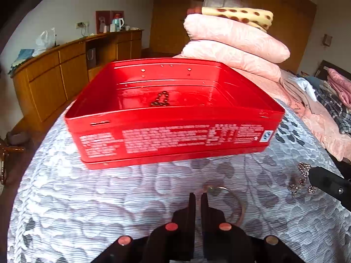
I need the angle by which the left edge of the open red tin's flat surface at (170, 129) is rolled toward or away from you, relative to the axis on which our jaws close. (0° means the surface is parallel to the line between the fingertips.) 16° toward.
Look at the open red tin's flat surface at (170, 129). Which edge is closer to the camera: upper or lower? Upper.
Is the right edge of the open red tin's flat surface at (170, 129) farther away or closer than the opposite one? Farther away.
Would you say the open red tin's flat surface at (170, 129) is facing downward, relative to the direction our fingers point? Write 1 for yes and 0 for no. 1
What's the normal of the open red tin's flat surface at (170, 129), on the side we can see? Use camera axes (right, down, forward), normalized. [0.17, 0.61, -0.77]
